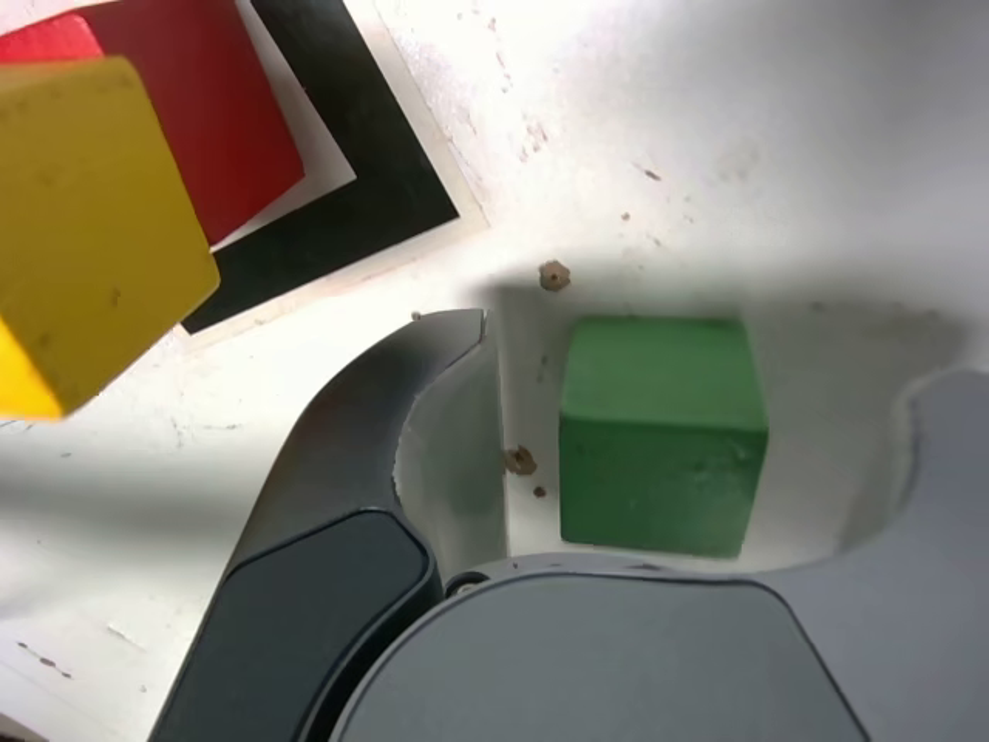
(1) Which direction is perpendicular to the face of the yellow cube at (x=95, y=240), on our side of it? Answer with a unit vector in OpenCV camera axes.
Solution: [0.97, 0.02, -0.23]
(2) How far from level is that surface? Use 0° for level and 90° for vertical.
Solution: 90°
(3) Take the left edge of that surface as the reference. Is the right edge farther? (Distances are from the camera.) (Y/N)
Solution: Y
